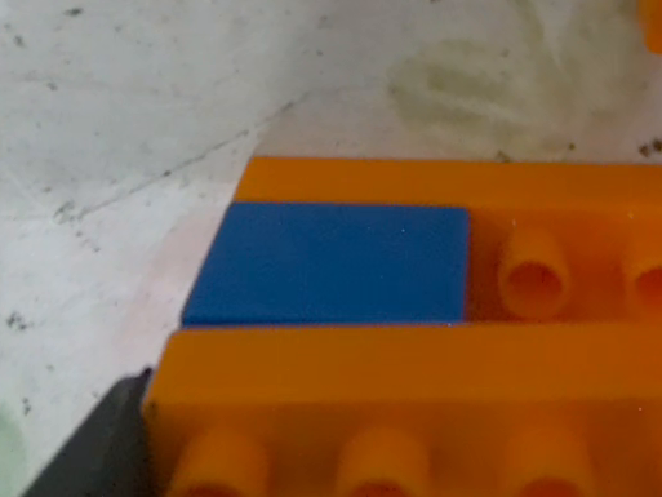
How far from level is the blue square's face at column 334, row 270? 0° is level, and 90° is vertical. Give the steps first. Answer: Normal (right, down, forward): [-0.08, -0.77, -0.63]
Up: [-0.16, 0.61, -0.77]
Result: 88°
